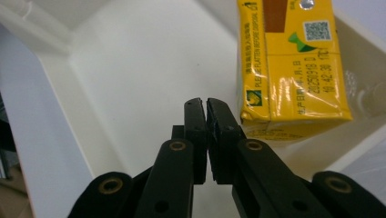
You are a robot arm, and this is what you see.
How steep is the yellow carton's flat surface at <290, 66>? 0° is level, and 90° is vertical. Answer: 4 degrees
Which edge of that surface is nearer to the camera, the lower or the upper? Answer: The lower edge
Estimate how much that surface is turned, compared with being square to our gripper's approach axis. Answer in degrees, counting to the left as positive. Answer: 12
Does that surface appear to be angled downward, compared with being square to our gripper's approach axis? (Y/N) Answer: N
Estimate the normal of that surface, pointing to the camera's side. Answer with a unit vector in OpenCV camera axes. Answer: (-0.17, -0.23, -0.96)
